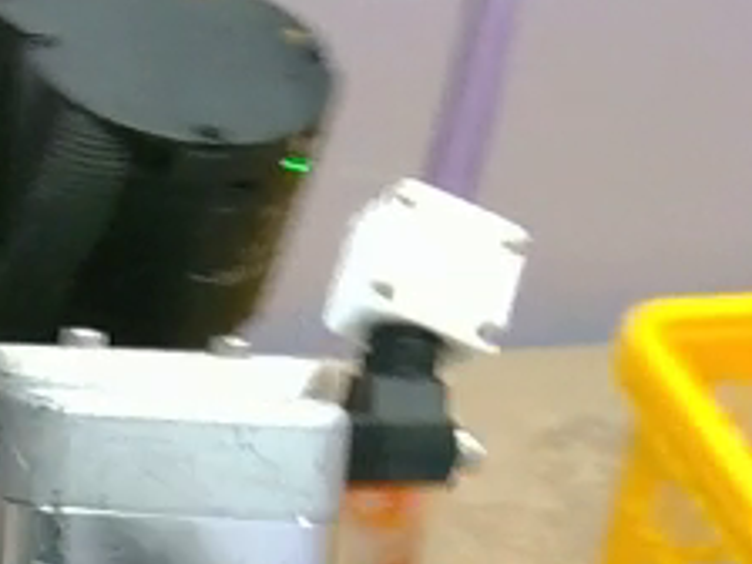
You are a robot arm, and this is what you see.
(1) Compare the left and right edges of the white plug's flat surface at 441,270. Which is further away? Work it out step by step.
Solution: Normal (right, down, forward): x=0.33, y=-0.28, z=-0.90
Result: the right edge
